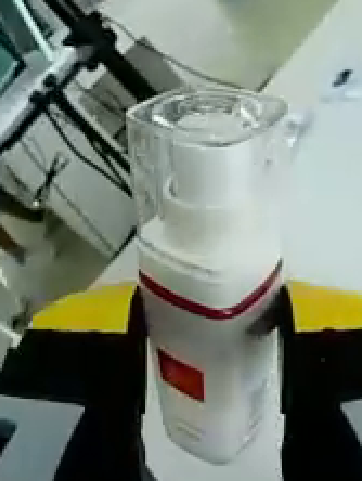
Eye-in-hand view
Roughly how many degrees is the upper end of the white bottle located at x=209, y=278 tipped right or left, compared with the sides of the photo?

3° left

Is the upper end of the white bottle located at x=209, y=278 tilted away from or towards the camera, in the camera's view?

towards

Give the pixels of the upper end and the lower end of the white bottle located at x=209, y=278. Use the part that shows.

x=200, y=89 and x=219, y=462

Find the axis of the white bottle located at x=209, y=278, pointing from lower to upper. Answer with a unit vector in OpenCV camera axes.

(-0.06, -0.81, -0.58)

